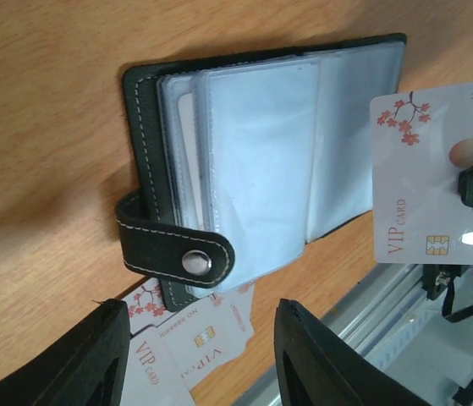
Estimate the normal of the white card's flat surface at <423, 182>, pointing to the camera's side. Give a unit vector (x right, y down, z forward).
(-0.23, 0.47, -0.85)
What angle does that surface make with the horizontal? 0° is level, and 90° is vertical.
50 degrees
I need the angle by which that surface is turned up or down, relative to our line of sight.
down by 26 degrees
